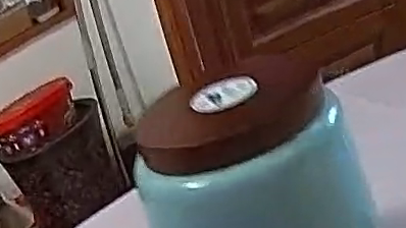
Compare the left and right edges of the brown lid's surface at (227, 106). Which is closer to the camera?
Right.
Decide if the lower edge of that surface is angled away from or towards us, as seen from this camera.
Towards.
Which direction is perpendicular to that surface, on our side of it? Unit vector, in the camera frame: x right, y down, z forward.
[-0.30, -0.84, -0.44]
